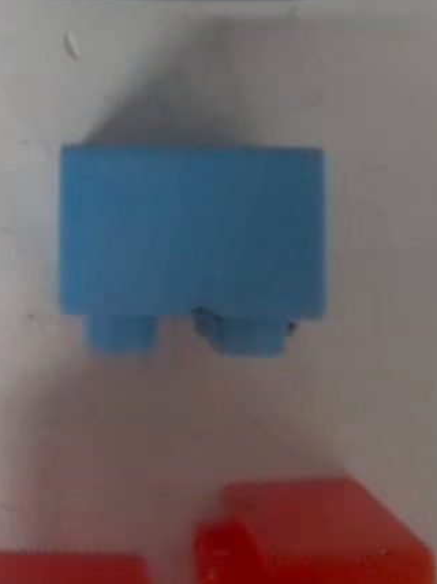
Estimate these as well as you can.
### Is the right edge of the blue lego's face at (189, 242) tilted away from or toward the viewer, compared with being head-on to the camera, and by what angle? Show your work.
Normal (right, down, forward): (0.12, 0.09, -0.99)
Result: away from the viewer by 5 deg

